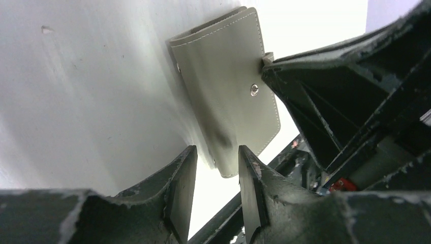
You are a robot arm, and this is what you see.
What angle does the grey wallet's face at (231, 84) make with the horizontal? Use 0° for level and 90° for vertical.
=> 6 degrees.
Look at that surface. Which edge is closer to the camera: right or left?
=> Left.
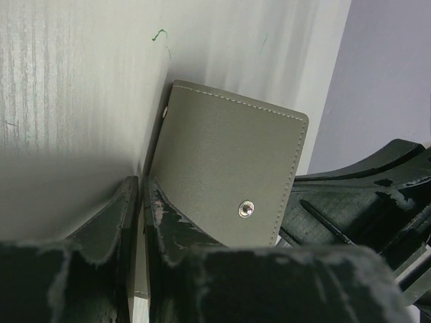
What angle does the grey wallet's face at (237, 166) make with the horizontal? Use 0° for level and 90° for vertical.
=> 48 degrees.
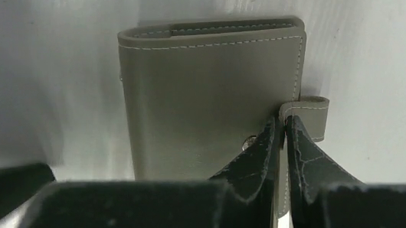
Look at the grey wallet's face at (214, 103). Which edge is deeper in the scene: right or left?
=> Right.
